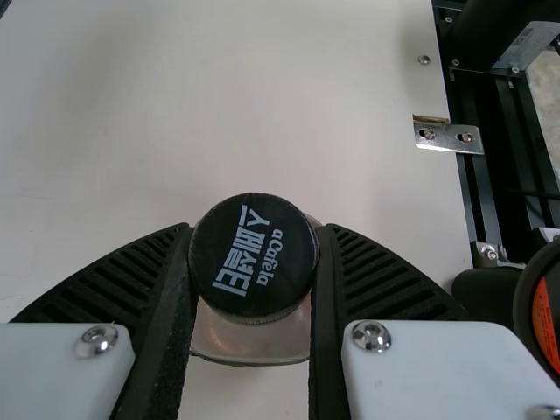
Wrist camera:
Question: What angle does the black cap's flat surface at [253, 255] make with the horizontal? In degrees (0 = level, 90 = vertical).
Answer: 7 deg

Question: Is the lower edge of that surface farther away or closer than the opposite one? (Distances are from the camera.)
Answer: closer

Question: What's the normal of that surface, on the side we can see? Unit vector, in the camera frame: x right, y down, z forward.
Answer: (0.01, -0.43, -0.90)

